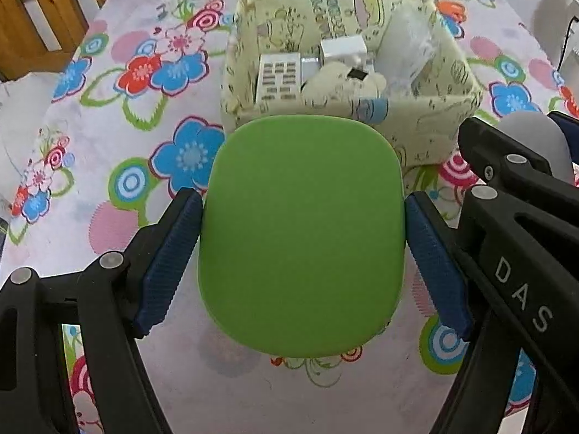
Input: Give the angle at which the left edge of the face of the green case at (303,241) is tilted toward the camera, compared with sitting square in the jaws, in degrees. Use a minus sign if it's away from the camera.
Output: -5
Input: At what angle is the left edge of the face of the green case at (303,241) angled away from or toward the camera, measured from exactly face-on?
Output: away by 4 deg
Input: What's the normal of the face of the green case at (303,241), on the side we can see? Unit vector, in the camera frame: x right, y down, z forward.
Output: [-0.11, -0.16, -0.98]
